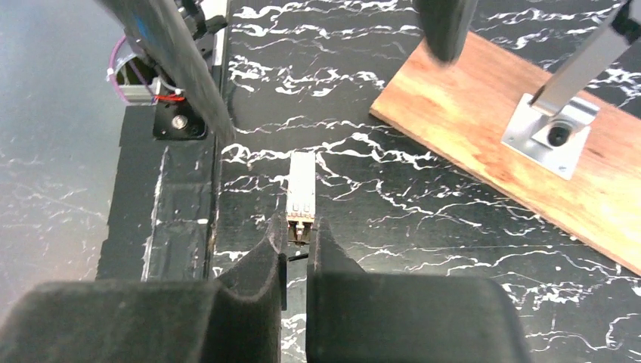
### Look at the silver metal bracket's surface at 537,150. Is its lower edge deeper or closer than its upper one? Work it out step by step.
Normal (right, down, forward): (0.03, -0.36, -0.93)
Result: closer

